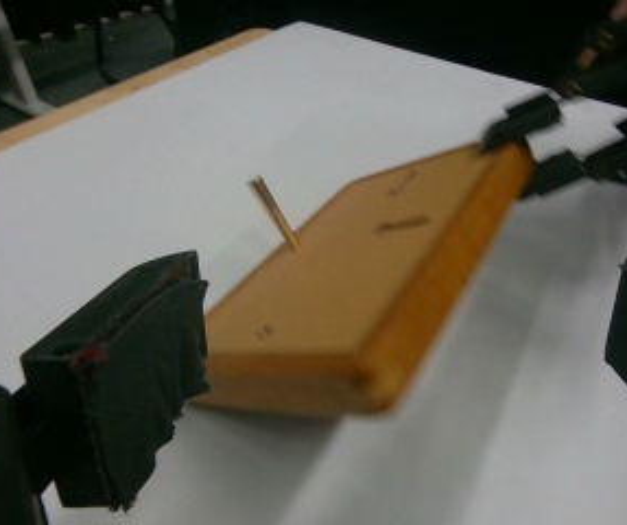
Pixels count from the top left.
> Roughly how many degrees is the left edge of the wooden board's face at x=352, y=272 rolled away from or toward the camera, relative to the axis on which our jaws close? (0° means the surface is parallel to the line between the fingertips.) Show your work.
Normal (right, down, forward): (-0.48, -0.80, -0.35)
Line between the fingertips: (0.99, 0.00, -0.10)
Result: 26° away
